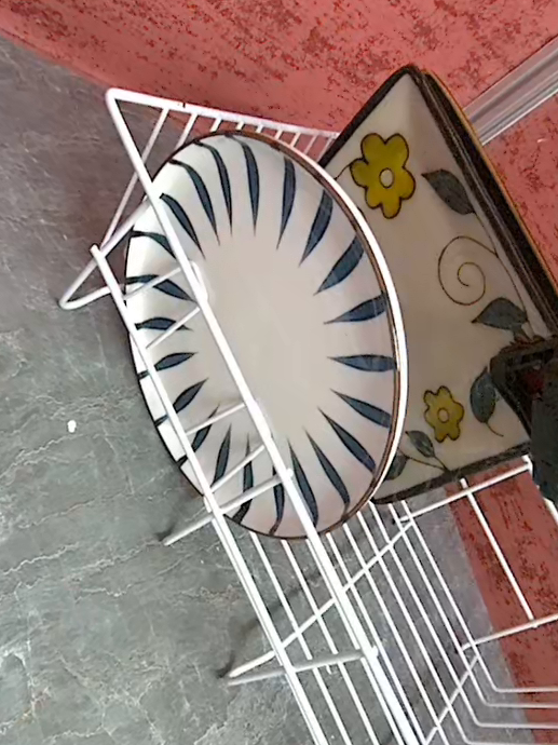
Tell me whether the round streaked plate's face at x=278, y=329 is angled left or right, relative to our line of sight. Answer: left
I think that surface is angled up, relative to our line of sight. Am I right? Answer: nope
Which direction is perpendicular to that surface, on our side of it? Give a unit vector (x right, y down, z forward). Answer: [-0.71, 0.24, -0.67]
